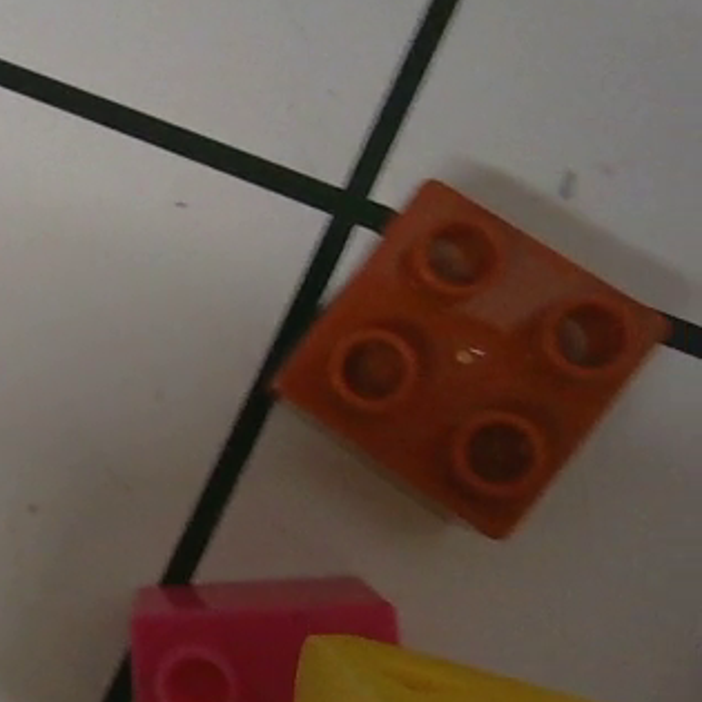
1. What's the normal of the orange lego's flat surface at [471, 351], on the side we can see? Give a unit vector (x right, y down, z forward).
x=0.15, y=-0.07, z=-0.99
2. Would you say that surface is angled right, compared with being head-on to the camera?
yes
